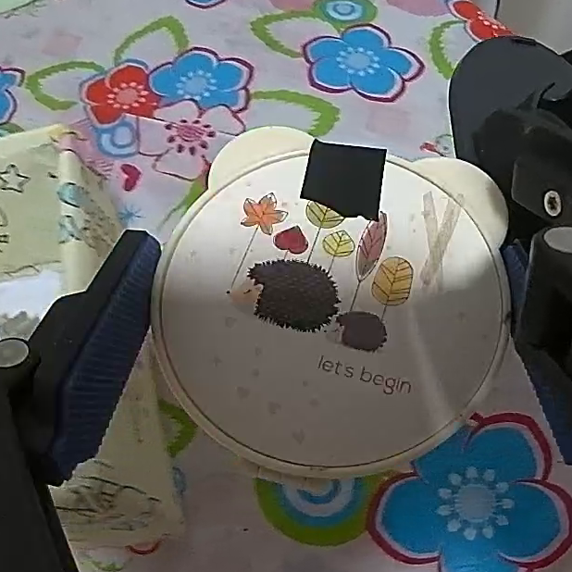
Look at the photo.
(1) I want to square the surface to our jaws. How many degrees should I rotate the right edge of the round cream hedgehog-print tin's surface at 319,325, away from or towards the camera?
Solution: Turn it 1° away from the camera
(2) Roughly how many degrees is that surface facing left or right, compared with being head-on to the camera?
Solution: 1° left
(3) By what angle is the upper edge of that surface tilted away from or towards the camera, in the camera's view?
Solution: 15° away
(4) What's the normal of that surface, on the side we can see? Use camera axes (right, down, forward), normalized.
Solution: [-0.06, -0.32, -0.94]
